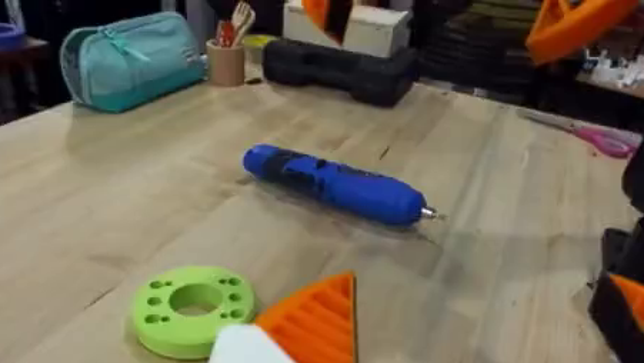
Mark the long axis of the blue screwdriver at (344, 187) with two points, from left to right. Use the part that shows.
(244, 155) and (442, 219)
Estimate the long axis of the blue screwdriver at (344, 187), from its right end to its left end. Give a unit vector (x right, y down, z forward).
x=-0.87, y=-0.27, z=0.40
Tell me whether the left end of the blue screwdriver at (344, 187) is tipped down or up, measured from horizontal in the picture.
Up
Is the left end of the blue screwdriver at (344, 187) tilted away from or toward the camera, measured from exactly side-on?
Away
